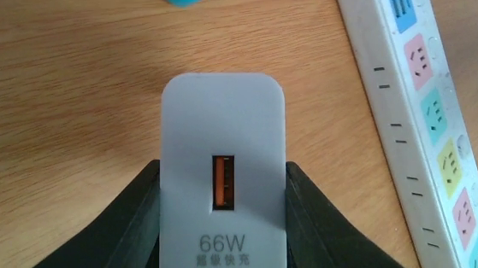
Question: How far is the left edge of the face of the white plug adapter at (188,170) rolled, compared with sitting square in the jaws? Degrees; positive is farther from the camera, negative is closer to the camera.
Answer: -2

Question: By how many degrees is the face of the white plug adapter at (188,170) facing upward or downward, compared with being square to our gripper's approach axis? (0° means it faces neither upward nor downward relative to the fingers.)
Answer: Upward by 31 degrees.

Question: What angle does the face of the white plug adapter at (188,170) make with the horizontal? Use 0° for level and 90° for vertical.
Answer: 35 degrees.

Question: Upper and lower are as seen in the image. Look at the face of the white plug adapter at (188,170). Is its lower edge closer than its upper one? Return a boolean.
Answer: False

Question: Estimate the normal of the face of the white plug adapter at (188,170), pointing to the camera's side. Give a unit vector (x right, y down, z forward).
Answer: x=0.08, y=0.12, z=-0.99

